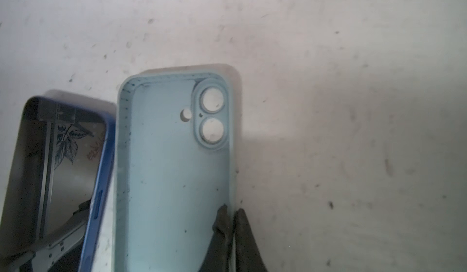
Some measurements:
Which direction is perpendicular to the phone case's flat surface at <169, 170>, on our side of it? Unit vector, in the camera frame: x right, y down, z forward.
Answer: [-0.15, 0.01, -0.99]
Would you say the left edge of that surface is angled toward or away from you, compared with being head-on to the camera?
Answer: away from me
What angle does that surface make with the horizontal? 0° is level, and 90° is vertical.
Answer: 1°
